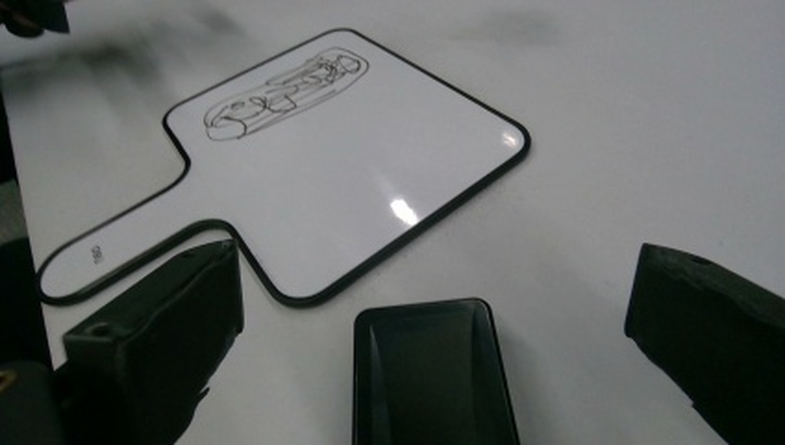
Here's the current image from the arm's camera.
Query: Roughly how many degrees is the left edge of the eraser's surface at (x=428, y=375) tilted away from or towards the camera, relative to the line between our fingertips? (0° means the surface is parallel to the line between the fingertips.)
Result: away from the camera by 8°
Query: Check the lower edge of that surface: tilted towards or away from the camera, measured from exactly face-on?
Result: towards the camera
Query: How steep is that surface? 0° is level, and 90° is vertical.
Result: 1°
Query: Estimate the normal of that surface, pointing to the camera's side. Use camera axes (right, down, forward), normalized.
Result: x=-0.14, y=-0.62, z=-0.77
